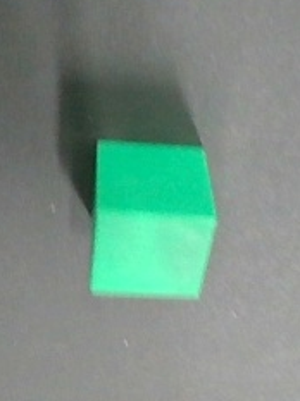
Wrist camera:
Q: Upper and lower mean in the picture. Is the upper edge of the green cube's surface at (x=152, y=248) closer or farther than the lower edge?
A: closer
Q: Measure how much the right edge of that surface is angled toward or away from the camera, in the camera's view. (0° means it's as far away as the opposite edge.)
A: away by 2 deg
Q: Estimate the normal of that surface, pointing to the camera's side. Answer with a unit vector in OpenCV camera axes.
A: [0.03, 0.63, -0.77]
